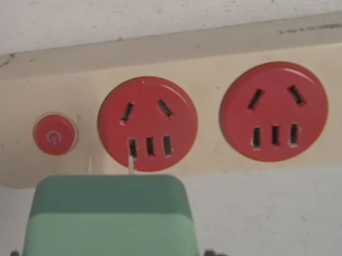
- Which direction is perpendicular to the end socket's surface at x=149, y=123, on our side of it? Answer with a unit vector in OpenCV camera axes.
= x=0.14, y=0.49, z=-0.86
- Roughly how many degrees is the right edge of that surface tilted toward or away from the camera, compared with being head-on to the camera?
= away by 6°
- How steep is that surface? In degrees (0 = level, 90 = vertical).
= 3°
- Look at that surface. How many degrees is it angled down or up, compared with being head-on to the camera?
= down by 29°
